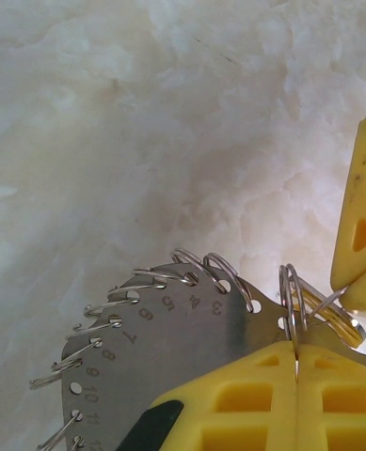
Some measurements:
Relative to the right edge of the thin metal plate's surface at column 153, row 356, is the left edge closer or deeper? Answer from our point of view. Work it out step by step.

Normal (right, down, forward): [-0.39, 0.16, -0.91]
Result: deeper

